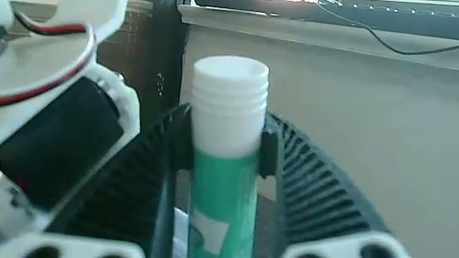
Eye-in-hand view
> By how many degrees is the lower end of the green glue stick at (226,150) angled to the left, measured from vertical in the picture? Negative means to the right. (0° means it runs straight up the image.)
2
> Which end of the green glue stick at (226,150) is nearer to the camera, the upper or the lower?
Upper
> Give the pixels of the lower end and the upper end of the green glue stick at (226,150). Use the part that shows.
(222,257) and (229,56)
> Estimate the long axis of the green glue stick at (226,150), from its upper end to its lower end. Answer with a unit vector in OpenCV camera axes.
x=-0.03, y=0.87, z=0.48
